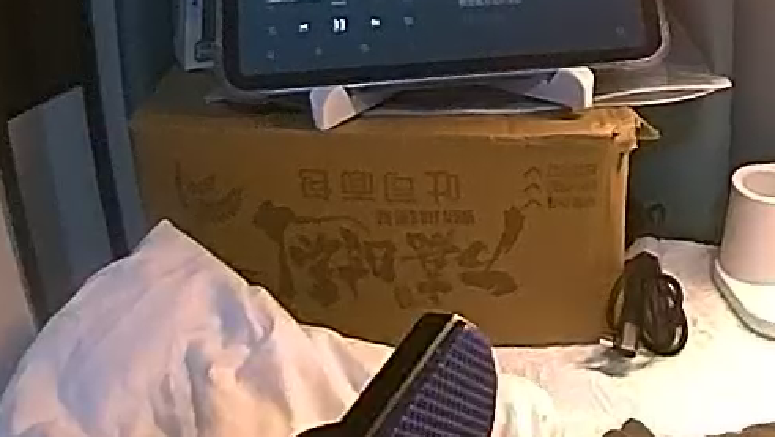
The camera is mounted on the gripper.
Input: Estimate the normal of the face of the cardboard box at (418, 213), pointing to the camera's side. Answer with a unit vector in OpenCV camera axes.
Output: [-0.07, 0.44, -0.89]
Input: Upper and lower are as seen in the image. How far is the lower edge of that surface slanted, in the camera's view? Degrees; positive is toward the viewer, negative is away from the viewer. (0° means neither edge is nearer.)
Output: -26
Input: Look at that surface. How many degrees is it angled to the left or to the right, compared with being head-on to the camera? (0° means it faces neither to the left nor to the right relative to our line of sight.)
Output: To the left by 2°.
